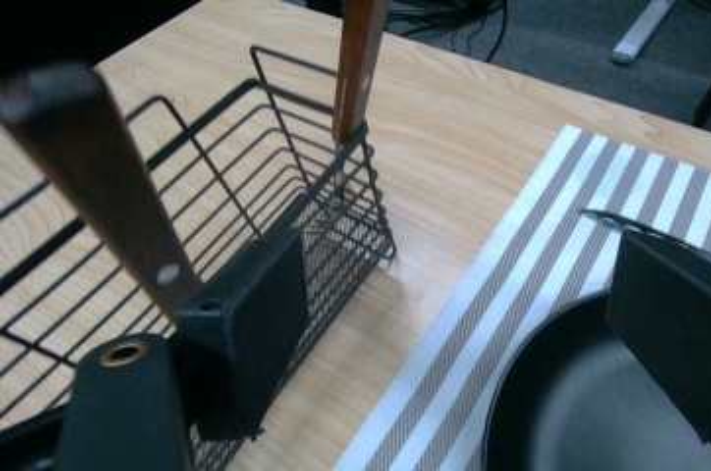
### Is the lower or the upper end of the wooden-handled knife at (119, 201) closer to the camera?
the upper end

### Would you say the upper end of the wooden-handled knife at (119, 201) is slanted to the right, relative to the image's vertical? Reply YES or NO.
NO

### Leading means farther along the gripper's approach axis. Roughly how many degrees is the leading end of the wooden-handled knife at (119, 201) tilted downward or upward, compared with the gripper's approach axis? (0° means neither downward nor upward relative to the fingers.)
50 degrees downward

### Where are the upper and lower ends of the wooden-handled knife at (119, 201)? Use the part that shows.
(30, 70) and (190, 308)

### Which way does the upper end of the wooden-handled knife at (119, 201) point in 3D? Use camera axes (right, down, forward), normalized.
x=0.07, y=-0.52, z=-0.85

